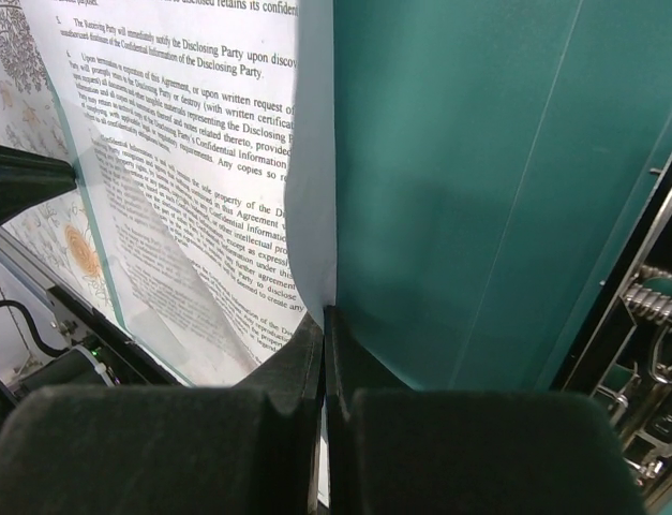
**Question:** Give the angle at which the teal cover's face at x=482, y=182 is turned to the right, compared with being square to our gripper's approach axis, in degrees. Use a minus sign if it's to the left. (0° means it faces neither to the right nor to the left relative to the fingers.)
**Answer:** -39

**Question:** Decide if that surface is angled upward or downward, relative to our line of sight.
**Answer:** Downward

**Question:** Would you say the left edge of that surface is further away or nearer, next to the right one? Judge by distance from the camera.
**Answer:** Further away

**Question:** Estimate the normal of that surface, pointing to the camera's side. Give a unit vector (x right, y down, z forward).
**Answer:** x=-0.60, y=0.40, z=-0.70

